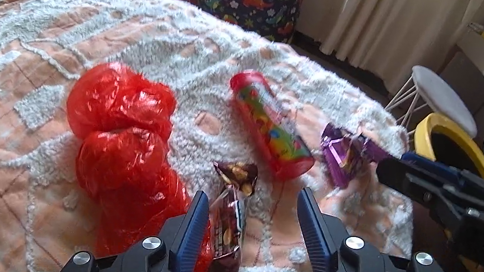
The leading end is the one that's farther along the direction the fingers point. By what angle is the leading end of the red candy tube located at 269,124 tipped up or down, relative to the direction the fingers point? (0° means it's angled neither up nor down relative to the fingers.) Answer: 40° up
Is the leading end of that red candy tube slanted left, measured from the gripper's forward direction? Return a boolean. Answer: True
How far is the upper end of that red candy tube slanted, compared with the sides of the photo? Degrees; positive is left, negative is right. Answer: 30
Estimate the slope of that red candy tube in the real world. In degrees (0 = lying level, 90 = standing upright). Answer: 2°
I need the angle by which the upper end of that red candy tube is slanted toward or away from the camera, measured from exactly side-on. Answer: 35° away from the camera
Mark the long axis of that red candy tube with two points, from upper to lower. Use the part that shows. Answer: 239,72 and 298,176
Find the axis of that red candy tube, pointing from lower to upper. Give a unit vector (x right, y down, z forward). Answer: [-0.35, -0.76, 0.55]
